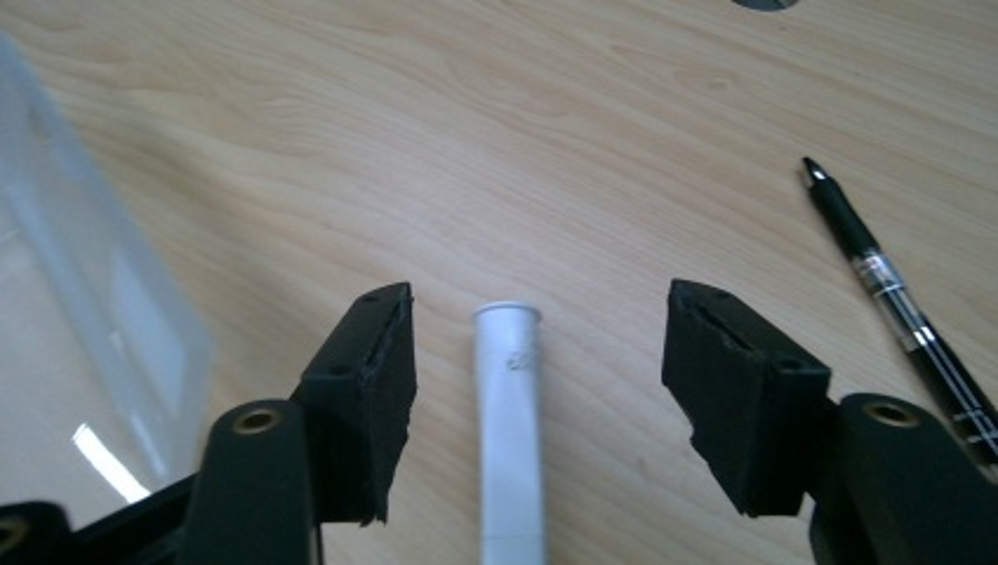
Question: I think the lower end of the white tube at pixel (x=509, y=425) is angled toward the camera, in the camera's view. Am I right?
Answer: Yes

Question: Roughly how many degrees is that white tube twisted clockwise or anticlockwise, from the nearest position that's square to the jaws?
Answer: Anticlockwise by 1°

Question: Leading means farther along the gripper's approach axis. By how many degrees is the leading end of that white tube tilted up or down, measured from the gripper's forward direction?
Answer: Up by 47°

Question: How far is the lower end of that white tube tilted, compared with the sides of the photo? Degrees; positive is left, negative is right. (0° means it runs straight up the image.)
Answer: -1

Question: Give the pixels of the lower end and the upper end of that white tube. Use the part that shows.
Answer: (x=513, y=564) and (x=507, y=302)

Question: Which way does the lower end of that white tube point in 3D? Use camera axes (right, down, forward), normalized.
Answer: (0.01, 0.91, -0.42)

